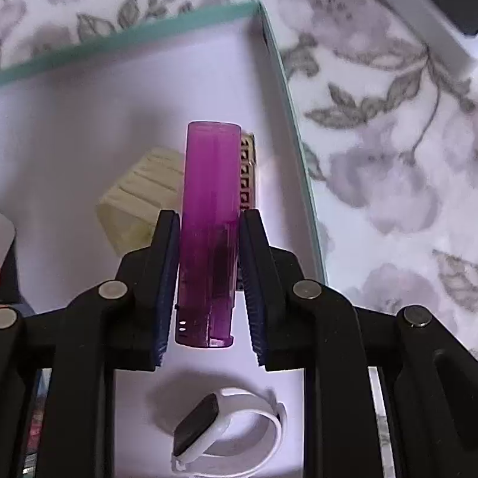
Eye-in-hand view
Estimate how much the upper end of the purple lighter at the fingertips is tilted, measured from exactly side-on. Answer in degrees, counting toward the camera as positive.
3
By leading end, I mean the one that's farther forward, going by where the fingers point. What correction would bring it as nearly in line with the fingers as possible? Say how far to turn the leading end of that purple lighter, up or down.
Turn it 61° down.
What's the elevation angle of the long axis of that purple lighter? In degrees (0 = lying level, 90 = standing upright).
5°.
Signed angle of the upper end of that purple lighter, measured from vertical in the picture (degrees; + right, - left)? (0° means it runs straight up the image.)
3
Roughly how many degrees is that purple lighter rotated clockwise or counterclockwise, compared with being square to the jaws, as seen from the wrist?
3° clockwise.
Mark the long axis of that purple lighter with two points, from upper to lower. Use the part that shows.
216,122 and 204,347
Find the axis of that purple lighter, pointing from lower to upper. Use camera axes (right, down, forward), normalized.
[0.04, -1.00, -0.05]
